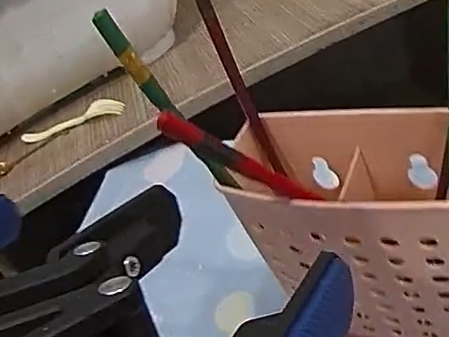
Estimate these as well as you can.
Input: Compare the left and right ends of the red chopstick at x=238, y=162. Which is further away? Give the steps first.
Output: Ends: left x=157, y=117; right x=322, y=204
Axis, right to left (right, down, forward): (-0.81, -0.39, -0.45)
Result: The right end
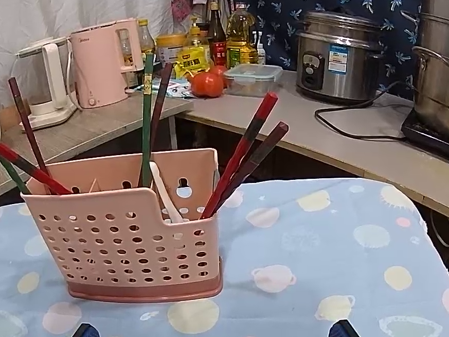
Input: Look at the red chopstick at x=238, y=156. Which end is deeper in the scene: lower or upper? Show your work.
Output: Ends: upper x=274, y=93; lower x=204, y=219
Axis, lower to upper (right, down, forward): (0.39, -0.74, -0.55)
Result: The lower end
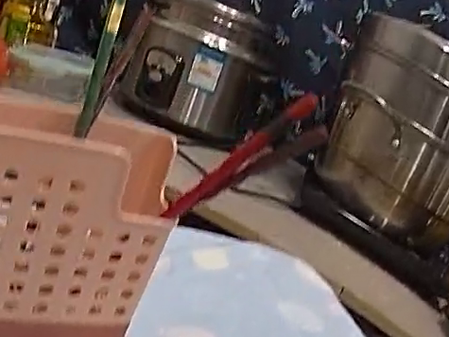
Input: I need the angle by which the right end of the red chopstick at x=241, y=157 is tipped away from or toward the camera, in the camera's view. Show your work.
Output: Ends: right x=316, y=95; left x=165, y=222
Axis, left to right (right, down, forward): (0.75, -0.66, -0.08)
Result: 3 degrees toward the camera
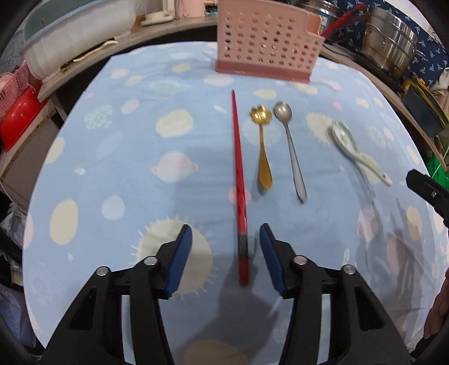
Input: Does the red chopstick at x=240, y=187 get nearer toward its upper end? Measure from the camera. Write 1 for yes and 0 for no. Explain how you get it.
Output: Ends: upper x=232, y=89; lower x=243, y=285
Axis, lower to upper (right, down, forward): (-0.01, -0.86, 0.50)
Result: 0
